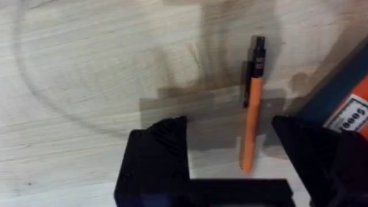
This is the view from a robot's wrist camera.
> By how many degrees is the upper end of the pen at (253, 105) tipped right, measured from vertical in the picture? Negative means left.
6
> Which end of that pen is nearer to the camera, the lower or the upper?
upper
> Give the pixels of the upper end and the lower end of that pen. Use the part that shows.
(261, 36) and (246, 172)
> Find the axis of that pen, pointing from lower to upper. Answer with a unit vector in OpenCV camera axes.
[-0.06, -0.89, -0.45]
